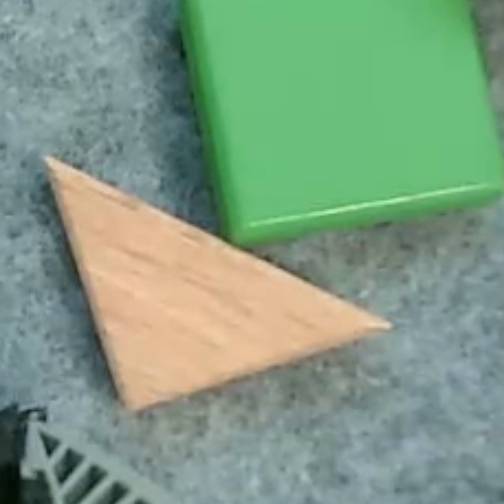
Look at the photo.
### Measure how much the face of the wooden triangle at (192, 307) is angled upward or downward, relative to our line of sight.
3 degrees upward

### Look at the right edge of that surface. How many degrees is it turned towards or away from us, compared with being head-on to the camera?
4 degrees away from us

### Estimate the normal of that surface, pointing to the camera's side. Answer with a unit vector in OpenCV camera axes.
[0.13, -0.10, -0.99]

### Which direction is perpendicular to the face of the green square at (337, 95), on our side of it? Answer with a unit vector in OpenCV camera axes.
[0.16, -0.13, -0.98]

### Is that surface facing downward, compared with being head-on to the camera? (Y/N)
N

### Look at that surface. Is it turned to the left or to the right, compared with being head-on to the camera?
to the right

